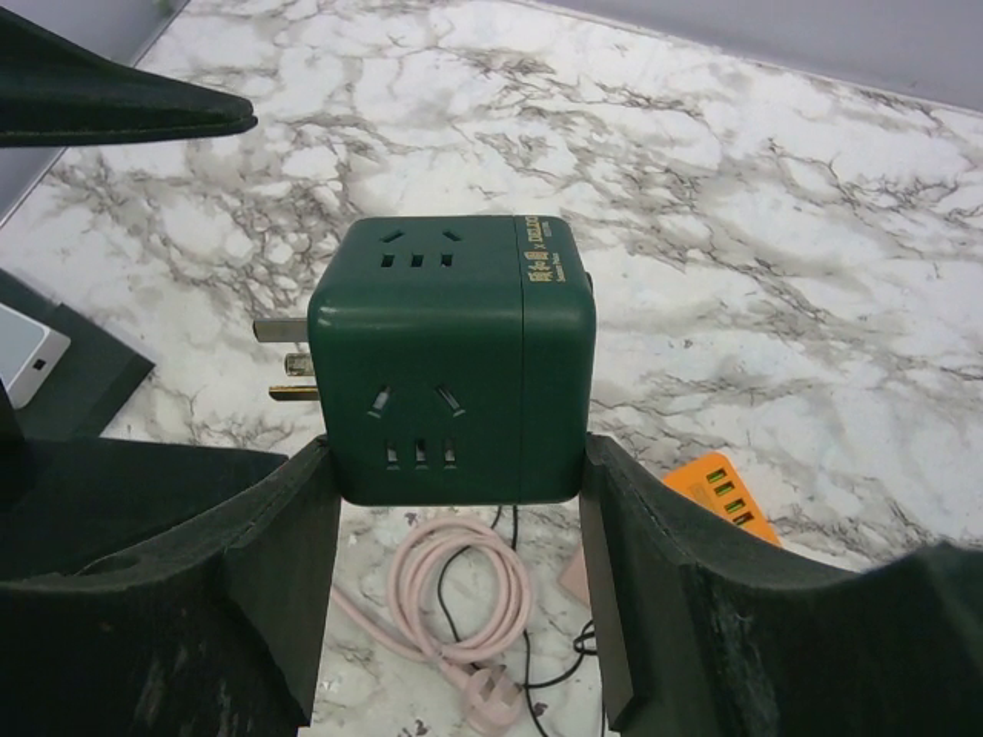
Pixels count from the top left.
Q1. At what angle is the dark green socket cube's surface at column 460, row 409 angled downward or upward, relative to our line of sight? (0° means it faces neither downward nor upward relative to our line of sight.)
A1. 35° downward

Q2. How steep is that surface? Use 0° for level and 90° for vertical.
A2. 53°

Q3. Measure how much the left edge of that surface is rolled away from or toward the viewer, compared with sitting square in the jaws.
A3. 1° toward the viewer

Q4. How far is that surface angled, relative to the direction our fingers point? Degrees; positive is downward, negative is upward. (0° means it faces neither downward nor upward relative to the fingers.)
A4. -18

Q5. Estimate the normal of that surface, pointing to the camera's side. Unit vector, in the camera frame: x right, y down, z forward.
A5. [0.02, 0.52, -0.85]

